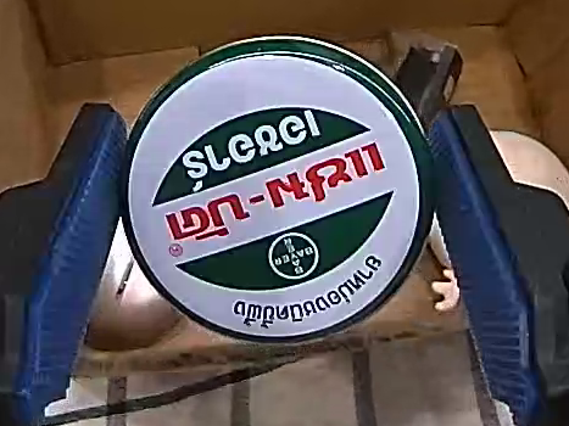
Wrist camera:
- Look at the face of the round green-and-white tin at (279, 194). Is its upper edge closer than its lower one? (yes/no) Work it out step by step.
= Normal (right, down, forward): x=-0.07, y=0.21, z=-0.98
Result: yes
